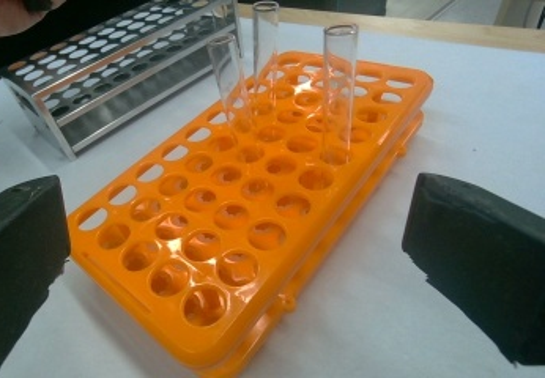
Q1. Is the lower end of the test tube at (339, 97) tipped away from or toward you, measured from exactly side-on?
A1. Away from me

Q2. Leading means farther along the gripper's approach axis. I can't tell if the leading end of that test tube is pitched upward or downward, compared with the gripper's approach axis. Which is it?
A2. Downward

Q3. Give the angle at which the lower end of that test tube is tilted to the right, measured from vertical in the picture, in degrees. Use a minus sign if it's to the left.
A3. -2

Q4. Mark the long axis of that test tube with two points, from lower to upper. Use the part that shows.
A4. (337, 164) and (341, 25)

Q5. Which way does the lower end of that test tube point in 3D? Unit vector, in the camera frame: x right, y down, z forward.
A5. (0.08, 0.78, 0.61)

